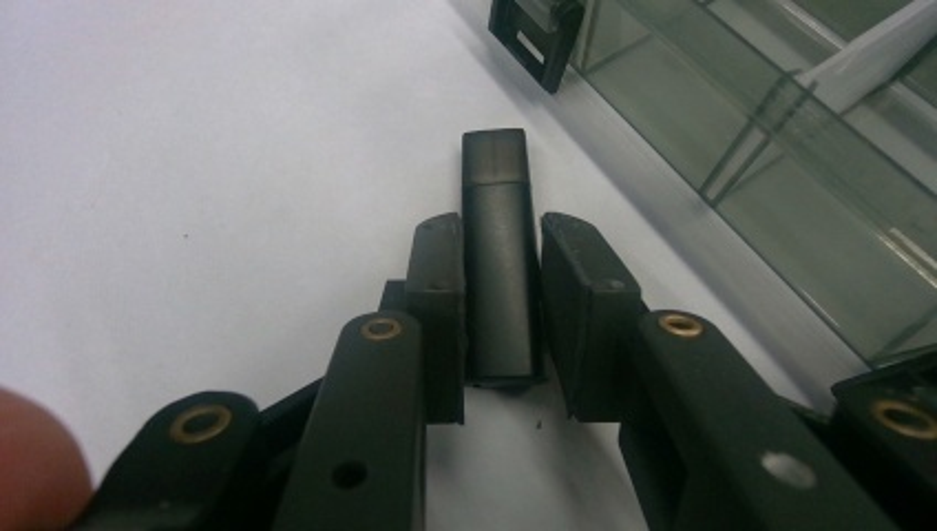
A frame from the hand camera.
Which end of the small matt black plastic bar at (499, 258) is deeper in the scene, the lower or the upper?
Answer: the upper end
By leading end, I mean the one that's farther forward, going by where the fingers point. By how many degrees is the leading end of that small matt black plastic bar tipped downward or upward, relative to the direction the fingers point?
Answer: upward by 52 deg
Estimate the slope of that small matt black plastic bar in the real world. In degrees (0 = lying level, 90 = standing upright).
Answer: 1 deg
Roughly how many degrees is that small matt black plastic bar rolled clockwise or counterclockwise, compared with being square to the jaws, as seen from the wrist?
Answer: counterclockwise by 2 deg
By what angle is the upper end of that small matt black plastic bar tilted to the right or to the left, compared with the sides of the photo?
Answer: to the left by 3 deg
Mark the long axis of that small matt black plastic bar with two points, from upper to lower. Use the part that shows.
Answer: (492, 130) and (506, 386)
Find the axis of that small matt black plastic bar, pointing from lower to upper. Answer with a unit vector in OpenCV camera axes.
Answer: [-0.03, -0.94, 0.34]
